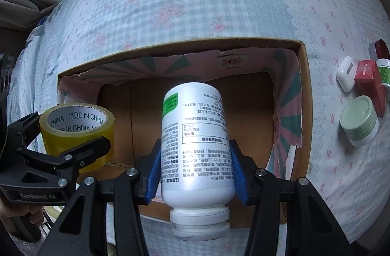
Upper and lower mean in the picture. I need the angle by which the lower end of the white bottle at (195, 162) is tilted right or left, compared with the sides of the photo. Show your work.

Ends: lower (200, 240); upper (190, 82)
Result: Right by 3°

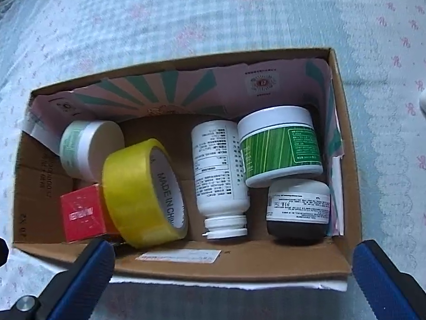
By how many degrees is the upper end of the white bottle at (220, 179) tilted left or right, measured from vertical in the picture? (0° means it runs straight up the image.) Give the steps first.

Ends: upper (211, 120); lower (229, 238)
Result: Left by 9°

